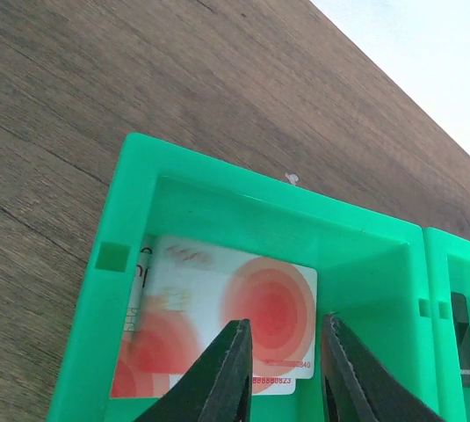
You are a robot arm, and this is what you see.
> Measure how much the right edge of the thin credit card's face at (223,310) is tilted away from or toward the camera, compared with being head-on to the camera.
Away from the camera by 21 deg.
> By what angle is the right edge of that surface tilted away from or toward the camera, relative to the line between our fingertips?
Away from the camera by 32 deg.
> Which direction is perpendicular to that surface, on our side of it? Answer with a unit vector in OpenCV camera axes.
x=0.39, y=-0.27, z=-0.88
